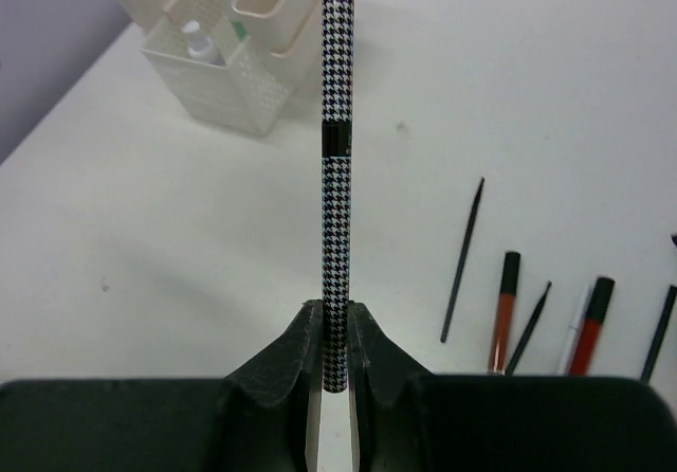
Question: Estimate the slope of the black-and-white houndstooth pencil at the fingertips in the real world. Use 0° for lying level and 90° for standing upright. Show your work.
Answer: Ends: upper 339,0; lower 335,392
Axis, lower to upper (right, down, forward): (0.01, -0.98, -0.18)
Up: (-0.21, -0.44, -0.87)
Result: 36°

